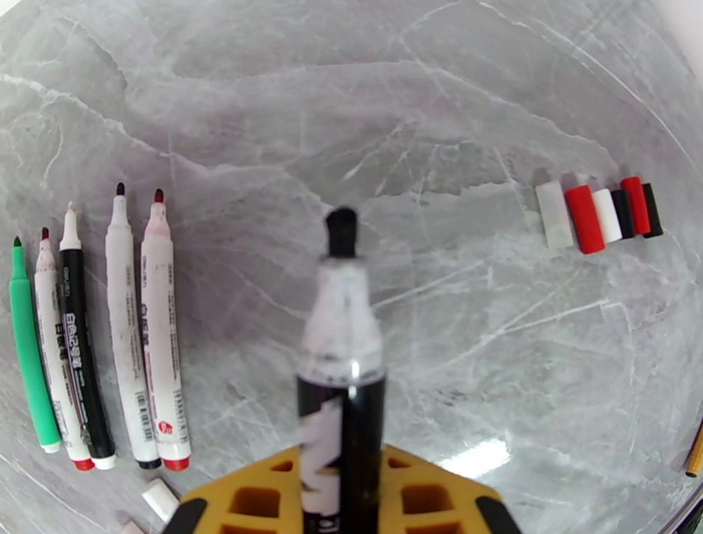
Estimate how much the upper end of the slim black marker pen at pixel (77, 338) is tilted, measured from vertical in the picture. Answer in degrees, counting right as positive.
-8
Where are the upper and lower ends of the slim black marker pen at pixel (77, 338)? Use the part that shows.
(72, 203) and (107, 469)
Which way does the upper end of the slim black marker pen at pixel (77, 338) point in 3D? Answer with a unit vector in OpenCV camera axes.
x=-0.13, y=-0.99, z=0.08
